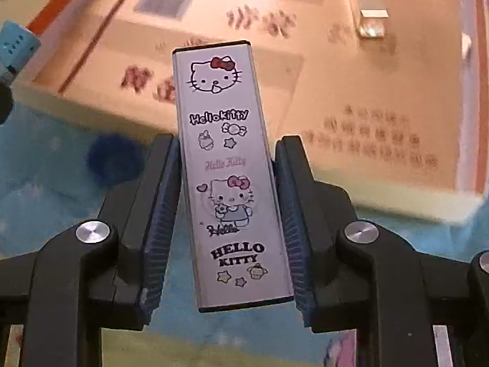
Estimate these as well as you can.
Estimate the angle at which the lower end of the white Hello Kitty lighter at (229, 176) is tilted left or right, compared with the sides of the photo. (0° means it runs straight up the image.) 8 degrees right
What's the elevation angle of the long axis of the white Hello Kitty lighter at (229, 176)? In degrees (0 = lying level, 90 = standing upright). 12 degrees
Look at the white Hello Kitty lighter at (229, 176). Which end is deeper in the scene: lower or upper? Upper
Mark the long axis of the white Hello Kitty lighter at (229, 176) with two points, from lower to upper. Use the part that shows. (249, 306) and (211, 44)
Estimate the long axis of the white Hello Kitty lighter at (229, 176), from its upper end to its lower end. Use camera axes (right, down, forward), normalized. (0.15, 0.95, -0.27)
